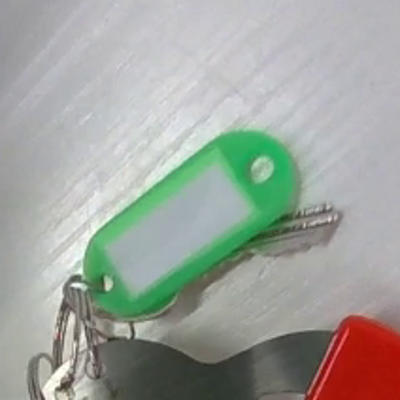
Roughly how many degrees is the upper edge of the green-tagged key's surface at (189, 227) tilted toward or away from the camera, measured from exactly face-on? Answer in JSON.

{"direction": "away", "degrees": 7}

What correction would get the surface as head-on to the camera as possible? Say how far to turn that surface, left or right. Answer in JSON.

{"turn": "right", "degrees": 12}

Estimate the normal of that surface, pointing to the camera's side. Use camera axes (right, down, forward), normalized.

x=-0.20, y=-0.15, z=-0.97

